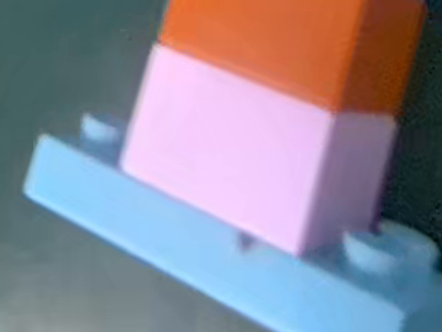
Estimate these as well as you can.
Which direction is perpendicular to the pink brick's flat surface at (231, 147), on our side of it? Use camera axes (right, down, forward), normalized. [-0.38, 0.00, -0.92]
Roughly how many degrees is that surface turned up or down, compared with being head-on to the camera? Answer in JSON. {"direction": "up", "degrees": 1}
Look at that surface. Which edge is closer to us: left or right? The right edge.
